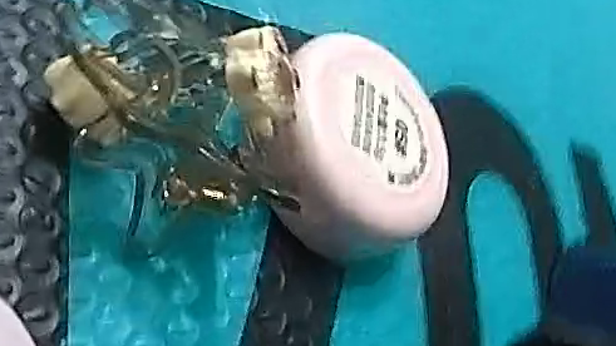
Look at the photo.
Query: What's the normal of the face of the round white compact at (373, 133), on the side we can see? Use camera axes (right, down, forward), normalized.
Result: (0.60, -0.35, -0.72)
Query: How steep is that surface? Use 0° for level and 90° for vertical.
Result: 2 degrees
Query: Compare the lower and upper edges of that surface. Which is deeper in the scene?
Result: the upper edge
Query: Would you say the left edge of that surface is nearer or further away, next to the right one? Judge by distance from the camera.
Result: nearer
